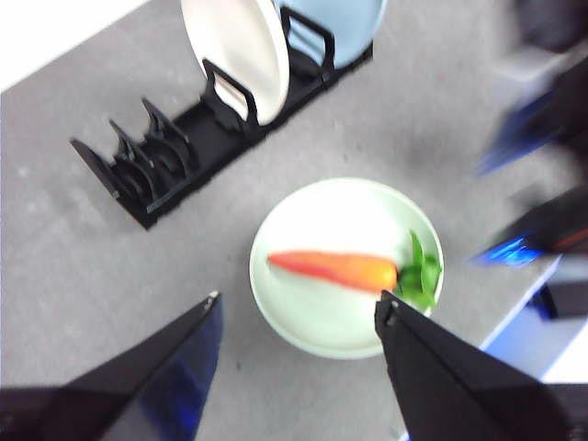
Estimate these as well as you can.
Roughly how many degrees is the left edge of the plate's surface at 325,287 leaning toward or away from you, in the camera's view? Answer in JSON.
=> {"direction": "away", "degrees": 4}
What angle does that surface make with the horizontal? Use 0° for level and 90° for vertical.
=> 2°
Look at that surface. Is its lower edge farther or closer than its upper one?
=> closer
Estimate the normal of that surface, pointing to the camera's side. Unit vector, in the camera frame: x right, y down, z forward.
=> (-0.12, -0.51, -0.85)
